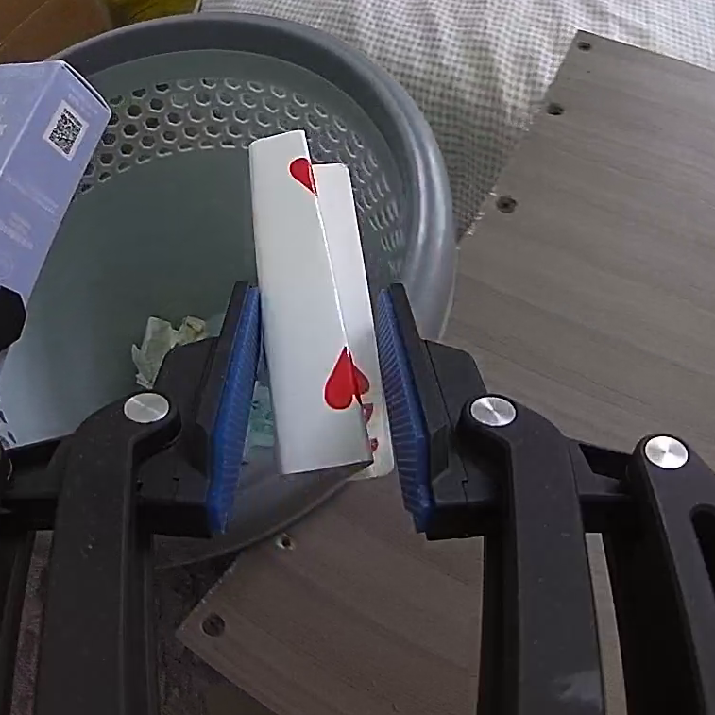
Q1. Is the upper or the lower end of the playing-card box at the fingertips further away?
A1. the upper end

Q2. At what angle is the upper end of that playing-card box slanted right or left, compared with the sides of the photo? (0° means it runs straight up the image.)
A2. left by 9 degrees

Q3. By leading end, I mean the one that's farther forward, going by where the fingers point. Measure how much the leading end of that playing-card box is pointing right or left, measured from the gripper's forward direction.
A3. left by 11 degrees

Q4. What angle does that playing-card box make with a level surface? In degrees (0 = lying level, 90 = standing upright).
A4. 4 degrees

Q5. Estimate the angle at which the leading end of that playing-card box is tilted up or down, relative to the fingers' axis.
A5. up by 34 degrees

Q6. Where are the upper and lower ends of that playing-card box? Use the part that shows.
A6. 276,133 and 329,470

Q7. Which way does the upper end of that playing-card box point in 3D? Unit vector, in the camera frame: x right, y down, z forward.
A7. [-0.18, -0.92, 0.34]

